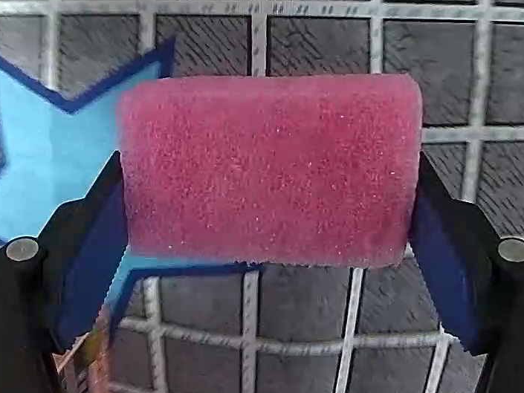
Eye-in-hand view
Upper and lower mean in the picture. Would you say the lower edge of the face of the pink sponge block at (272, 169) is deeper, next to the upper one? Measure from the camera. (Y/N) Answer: Y
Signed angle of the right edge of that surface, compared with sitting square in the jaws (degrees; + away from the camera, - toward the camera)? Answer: -5
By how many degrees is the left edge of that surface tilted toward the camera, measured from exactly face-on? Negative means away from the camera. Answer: -4
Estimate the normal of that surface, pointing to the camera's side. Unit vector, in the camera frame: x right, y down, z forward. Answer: [-0.09, 0.35, -0.93]
